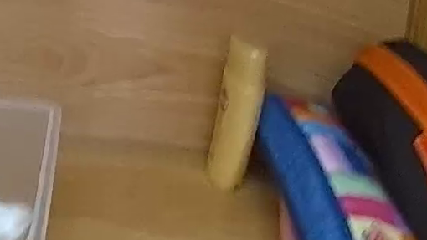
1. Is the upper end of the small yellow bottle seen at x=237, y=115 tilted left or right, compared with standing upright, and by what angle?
Left by 1°
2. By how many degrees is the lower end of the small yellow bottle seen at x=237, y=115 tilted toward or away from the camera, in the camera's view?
Away by 23°
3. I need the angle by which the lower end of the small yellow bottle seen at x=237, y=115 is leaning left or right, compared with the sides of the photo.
Left by 11°
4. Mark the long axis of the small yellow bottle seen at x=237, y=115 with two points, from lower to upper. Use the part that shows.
x=221, y=189 and x=249, y=40
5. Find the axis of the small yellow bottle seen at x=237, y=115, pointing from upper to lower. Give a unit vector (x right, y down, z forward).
(-0.20, 0.89, 0.40)
